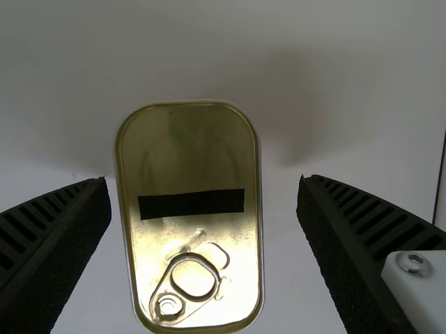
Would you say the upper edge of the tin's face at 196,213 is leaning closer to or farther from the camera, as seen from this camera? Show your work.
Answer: Normal (right, down, forward): [0.04, 0.16, -0.99]
Result: closer
